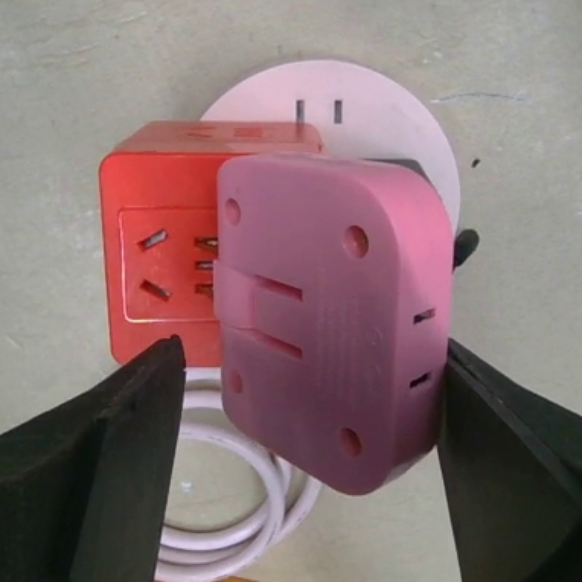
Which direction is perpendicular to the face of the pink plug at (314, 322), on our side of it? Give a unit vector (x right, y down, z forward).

(-0.73, 0.19, -0.66)

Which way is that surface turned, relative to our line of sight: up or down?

Down.

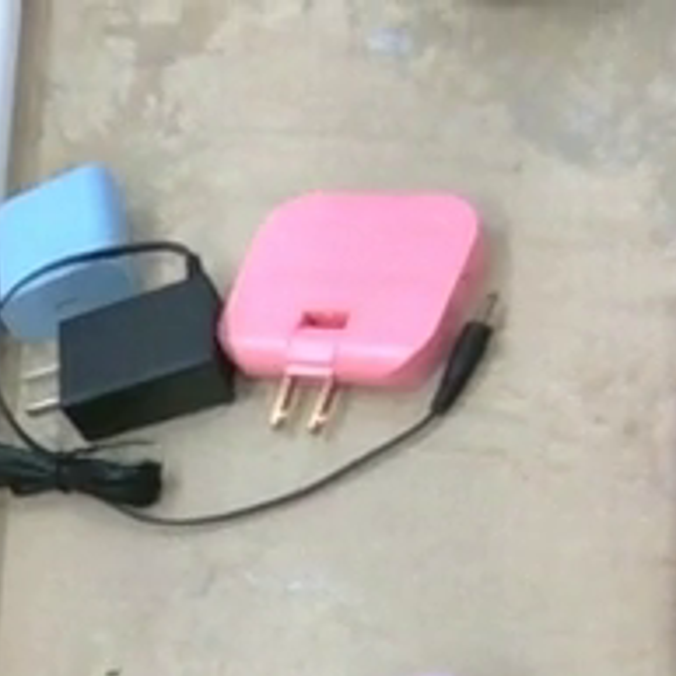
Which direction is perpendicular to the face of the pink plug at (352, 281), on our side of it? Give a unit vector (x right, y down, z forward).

(-0.25, -0.53, -0.81)

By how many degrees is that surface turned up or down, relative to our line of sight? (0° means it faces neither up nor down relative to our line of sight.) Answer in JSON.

{"direction": "up", "degrees": 35}

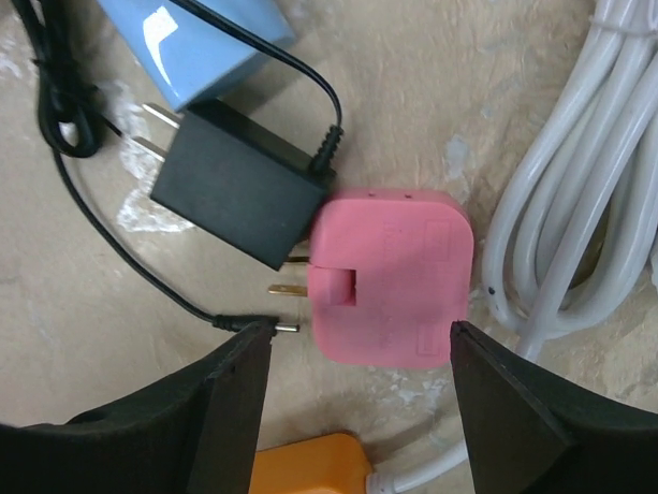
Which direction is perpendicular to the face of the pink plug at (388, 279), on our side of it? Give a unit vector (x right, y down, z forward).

(-0.15, 0.34, -0.93)

